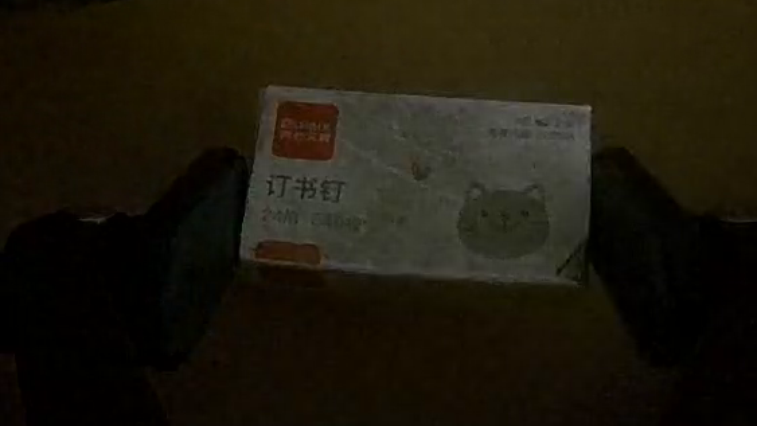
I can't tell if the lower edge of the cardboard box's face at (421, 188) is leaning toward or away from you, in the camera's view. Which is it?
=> Toward.
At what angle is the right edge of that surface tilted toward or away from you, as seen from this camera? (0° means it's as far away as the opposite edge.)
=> 2 degrees toward.
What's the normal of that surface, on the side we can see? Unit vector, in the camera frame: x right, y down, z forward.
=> [-0.07, -0.34, -0.94]
